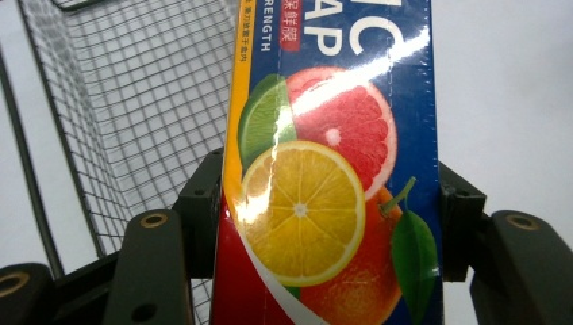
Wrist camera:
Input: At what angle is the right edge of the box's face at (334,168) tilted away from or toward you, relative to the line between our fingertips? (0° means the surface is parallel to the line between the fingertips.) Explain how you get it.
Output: Normal (right, down, forward): x=-0.02, y=-0.20, z=-0.98
Line between the fingertips: x=1.00, y=0.00, z=0.00
Result: Toward me by 1 deg.
